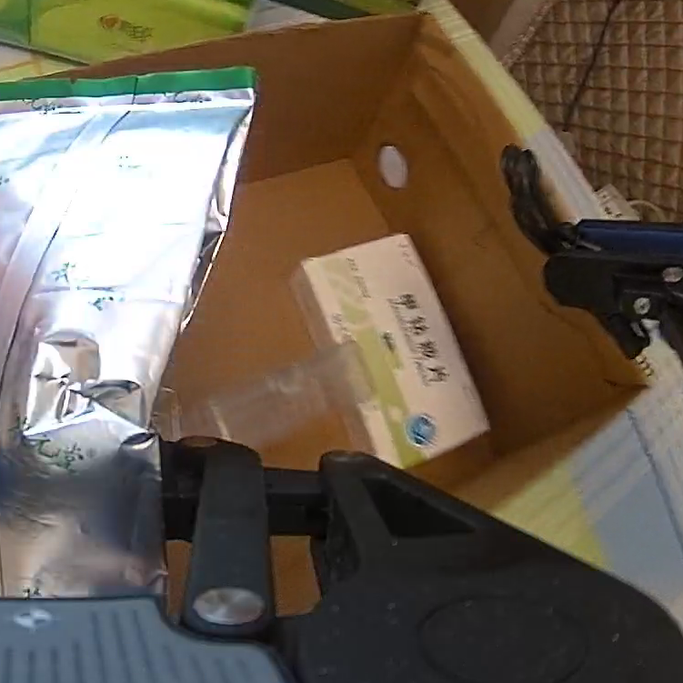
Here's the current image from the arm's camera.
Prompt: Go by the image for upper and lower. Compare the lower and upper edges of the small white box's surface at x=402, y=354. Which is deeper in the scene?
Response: the upper edge

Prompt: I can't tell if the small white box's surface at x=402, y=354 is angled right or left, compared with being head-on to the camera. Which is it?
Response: right

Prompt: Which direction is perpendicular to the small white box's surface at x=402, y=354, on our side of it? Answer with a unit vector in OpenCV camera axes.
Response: x=0.37, y=-0.34, z=-0.86

